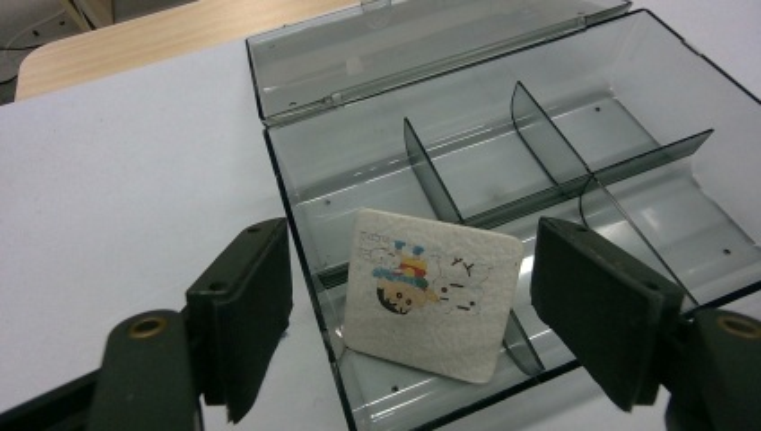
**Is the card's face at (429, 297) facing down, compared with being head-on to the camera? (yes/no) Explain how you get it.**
Normal (right, down, forward): x=-0.29, y=0.23, z=-0.93
Result: Yes

